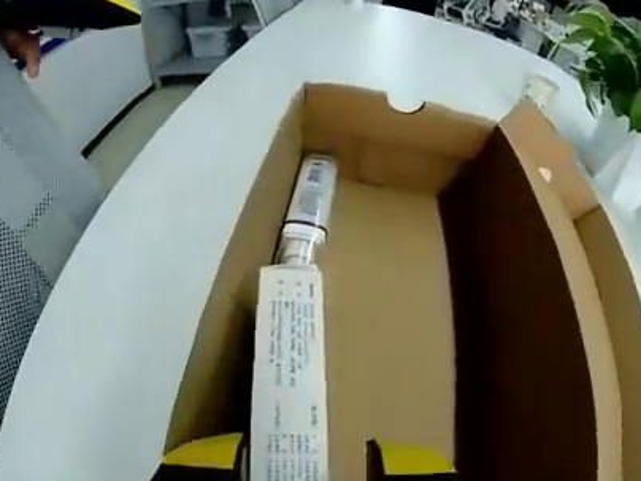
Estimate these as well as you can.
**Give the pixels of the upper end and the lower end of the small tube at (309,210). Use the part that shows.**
(323,154) and (294,266)

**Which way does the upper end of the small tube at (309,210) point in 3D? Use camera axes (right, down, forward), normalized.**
(0.16, -0.77, 0.61)

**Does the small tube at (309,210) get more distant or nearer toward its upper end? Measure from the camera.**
More distant

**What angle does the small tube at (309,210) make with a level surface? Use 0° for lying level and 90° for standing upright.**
3°

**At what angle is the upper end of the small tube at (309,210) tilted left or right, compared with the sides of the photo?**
Right by 14°

